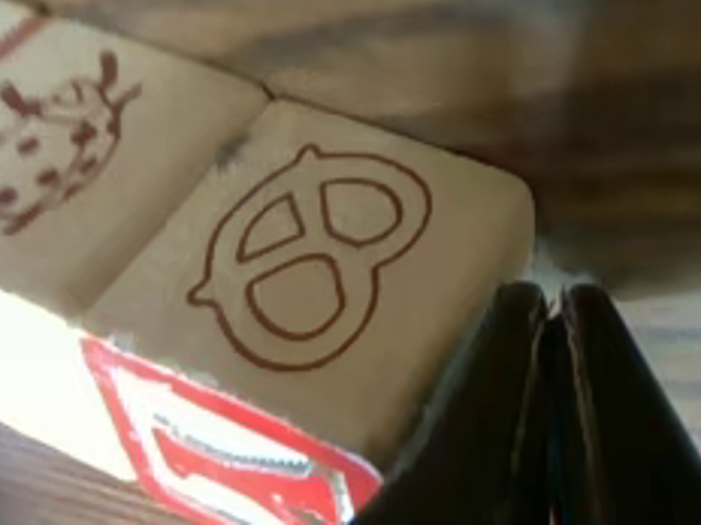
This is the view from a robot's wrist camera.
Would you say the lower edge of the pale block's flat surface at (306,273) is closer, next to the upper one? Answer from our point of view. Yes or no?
yes

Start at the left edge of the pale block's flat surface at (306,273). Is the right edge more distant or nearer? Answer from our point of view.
nearer

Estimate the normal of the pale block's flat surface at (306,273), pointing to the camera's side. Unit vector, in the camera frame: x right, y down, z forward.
x=-0.13, y=-0.55, z=-0.83

